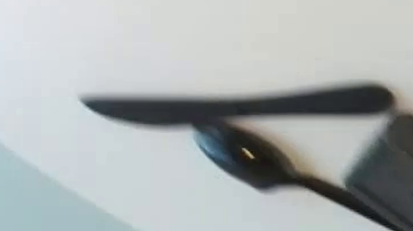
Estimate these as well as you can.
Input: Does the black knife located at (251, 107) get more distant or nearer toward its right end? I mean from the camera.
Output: Nearer
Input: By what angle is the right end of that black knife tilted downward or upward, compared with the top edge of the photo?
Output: 3 degrees up
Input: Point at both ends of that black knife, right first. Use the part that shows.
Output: (394, 99) and (83, 117)
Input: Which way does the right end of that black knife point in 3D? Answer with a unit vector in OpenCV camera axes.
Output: x=0.78, y=-0.08, z=-0.61
